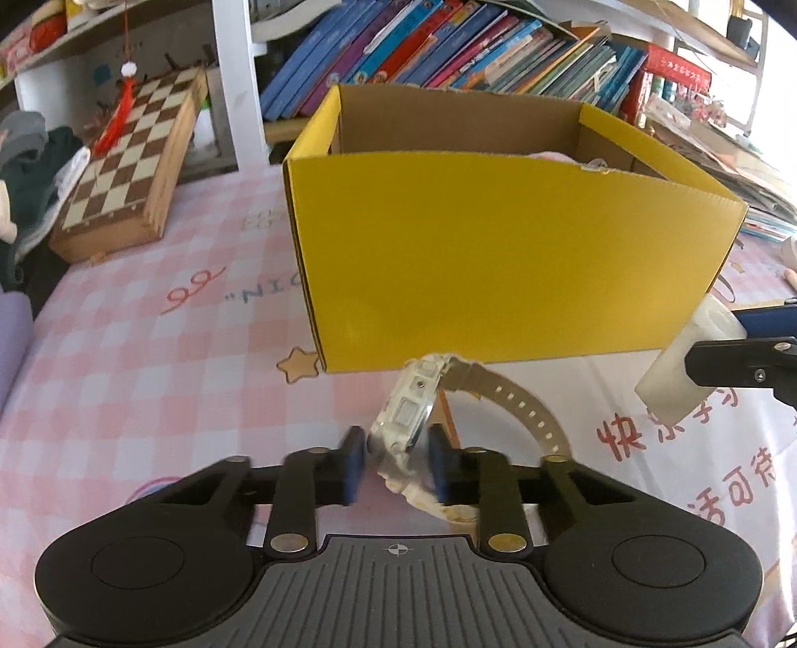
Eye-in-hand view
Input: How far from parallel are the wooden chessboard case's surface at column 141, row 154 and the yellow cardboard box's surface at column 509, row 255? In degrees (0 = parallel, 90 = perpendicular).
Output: 65°
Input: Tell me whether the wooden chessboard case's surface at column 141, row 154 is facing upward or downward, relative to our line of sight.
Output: up
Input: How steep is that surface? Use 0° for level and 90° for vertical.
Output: 25°
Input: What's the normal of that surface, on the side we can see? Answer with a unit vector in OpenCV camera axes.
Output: x=0.07, y=-0.34, z=-0.94
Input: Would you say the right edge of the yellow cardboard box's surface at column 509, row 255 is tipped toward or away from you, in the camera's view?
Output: away
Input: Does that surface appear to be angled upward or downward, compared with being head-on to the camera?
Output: down
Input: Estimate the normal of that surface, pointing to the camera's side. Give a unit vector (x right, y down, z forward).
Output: x=0.08, y=0.71, z=-0.70
